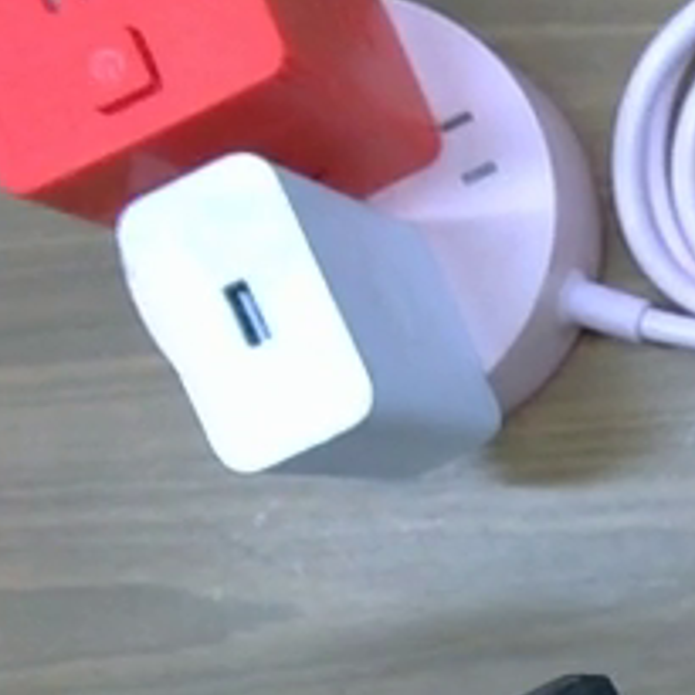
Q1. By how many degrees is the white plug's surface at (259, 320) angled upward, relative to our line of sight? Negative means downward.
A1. 9

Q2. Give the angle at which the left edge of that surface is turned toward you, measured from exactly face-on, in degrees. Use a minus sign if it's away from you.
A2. -31

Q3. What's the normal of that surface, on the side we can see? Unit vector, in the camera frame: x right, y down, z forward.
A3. [-0.47, -0.11, -0.87]

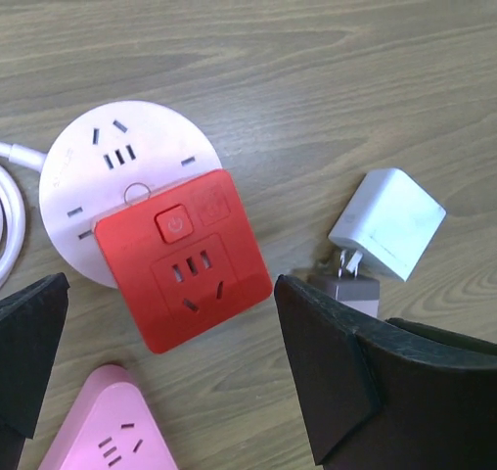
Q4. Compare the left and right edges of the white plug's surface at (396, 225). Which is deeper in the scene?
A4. The right edge

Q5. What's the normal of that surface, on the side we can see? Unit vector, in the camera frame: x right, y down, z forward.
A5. [0.39, 0.06, -0.92]

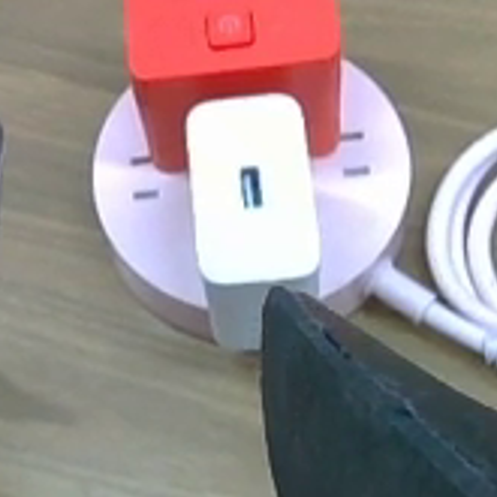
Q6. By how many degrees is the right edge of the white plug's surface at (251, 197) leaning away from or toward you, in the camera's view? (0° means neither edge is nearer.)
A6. Toward me by 2°

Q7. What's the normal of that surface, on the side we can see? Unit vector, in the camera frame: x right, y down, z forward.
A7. [-0.03, -0.39, -0.92]

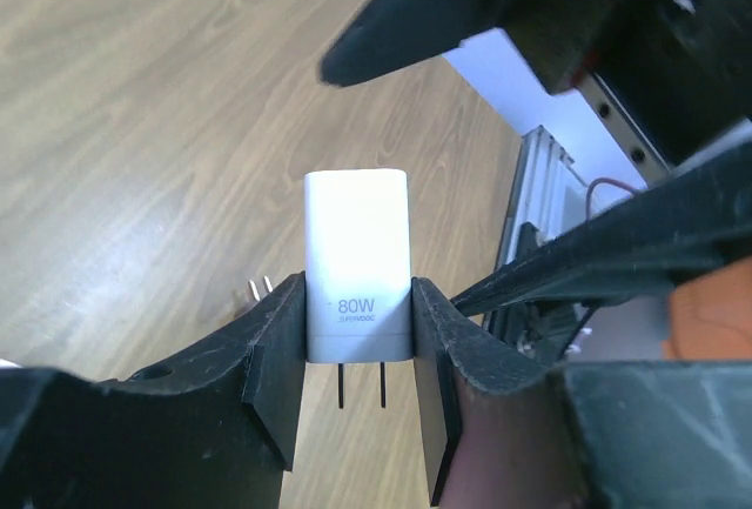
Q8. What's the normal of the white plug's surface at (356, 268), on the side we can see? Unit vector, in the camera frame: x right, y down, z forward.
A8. [0.02, -0.11, -0.99]

